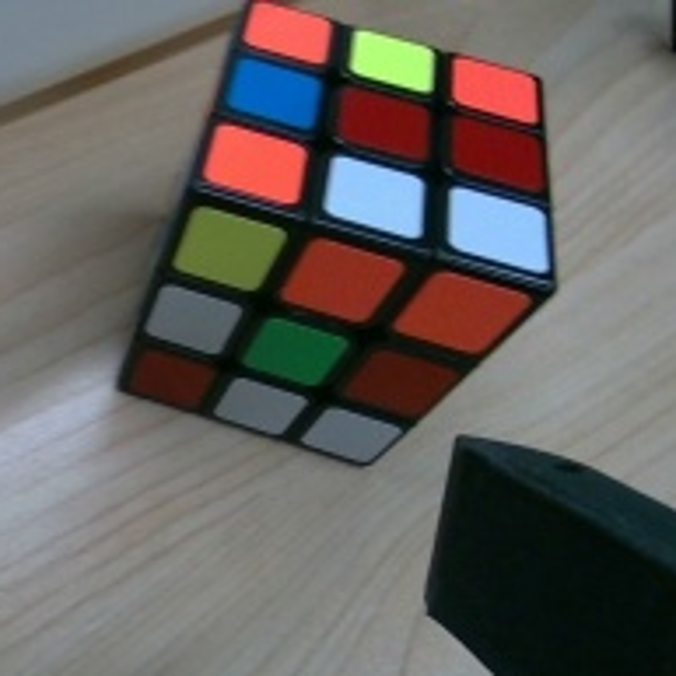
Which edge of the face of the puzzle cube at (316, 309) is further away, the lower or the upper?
lower
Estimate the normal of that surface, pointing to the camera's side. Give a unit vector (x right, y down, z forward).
[-0.03, 0.75, -0.66]
